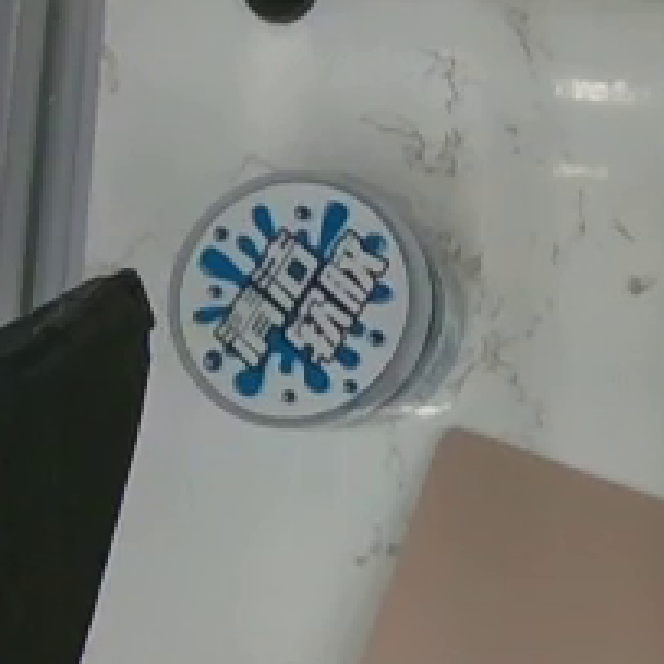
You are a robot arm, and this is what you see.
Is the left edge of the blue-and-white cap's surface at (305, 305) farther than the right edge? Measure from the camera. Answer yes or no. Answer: yes
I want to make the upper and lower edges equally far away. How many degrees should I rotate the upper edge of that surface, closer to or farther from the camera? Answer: turn it closer to the camera by 6°
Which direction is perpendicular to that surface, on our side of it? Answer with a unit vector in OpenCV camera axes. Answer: (-0.22, -0.09, -0.97)
